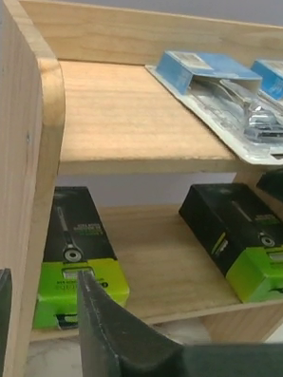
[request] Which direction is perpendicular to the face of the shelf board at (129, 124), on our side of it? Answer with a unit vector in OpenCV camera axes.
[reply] [0.28, -0.79, -0.54]
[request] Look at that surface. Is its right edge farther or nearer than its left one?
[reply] Farther
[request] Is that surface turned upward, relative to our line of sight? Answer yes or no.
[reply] Yes
